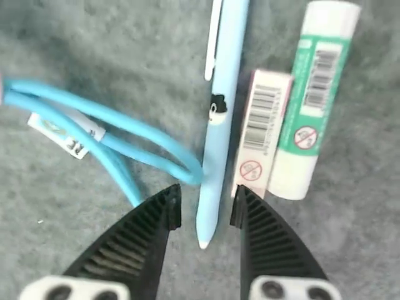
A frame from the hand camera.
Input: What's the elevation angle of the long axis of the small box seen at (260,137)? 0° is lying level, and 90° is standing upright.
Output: 2 deg.
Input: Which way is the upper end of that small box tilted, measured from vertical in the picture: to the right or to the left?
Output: Right.
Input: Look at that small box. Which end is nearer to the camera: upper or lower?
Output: Upper.
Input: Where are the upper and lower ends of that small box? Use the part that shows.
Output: (274,71) and (247,200)
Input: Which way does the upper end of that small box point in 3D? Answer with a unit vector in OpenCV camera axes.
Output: (0.12, -0.92, -0.36)
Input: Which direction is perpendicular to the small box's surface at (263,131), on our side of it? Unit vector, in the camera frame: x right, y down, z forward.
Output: (-0.15, 0.34, -0.93)
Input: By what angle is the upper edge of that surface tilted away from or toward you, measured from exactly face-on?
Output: 16 deg toward.
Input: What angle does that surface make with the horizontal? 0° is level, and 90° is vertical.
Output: 7 deg.
